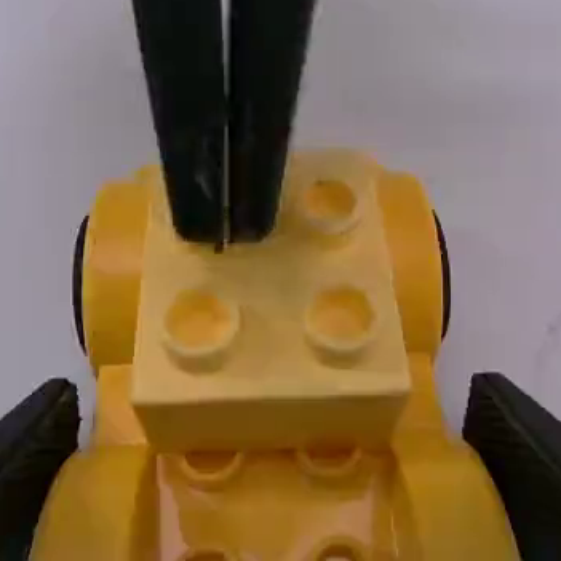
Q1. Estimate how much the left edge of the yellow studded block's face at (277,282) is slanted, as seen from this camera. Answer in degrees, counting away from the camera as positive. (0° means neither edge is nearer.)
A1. 0

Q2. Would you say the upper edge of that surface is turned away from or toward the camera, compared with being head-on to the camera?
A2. away

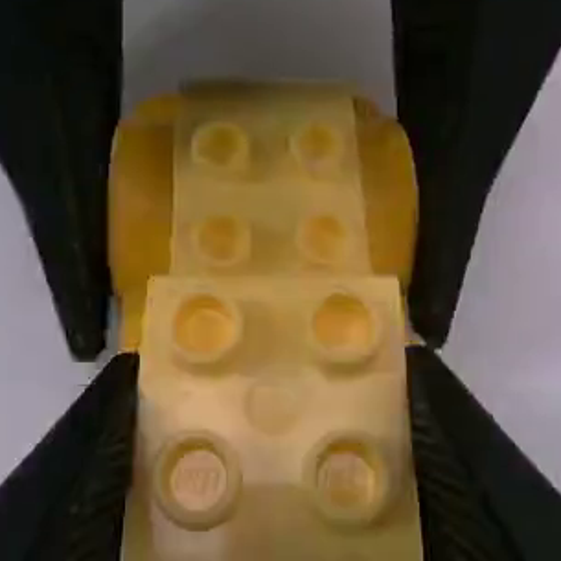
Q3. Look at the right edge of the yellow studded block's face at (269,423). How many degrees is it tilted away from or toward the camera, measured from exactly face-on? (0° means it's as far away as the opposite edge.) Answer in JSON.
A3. {"direction": "away", "degrees": 1}

